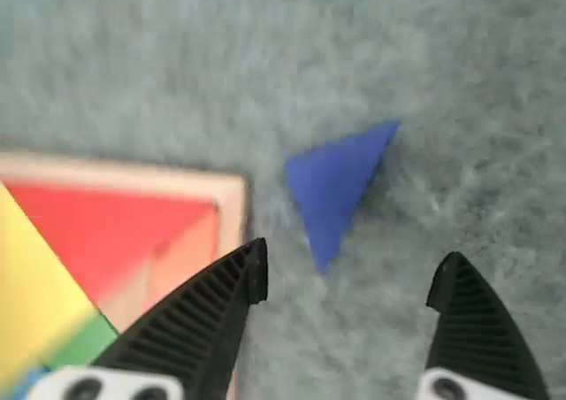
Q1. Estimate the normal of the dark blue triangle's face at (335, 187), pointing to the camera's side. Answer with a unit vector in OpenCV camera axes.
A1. x=-0.17, y=0.02, z=-0.99

